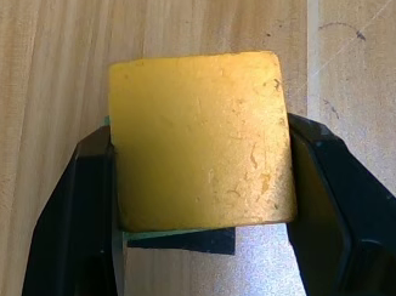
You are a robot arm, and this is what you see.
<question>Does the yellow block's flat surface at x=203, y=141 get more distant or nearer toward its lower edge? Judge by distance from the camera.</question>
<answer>Nearer.</answer>
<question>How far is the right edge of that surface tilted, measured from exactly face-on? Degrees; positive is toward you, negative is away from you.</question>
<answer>-2</answer>
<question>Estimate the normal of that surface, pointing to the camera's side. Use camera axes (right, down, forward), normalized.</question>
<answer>[0.03, -0.15, -0.99]</answer>
